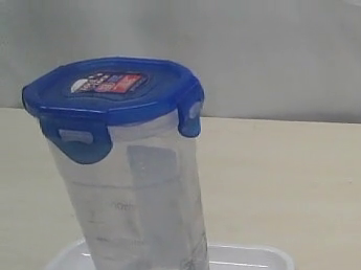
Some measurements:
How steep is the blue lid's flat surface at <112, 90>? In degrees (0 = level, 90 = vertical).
1 deg
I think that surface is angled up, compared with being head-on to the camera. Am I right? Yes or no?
yes
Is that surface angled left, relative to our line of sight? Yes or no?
yes
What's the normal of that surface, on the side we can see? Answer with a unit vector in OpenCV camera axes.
(-0.12, -0.90, -0.41)
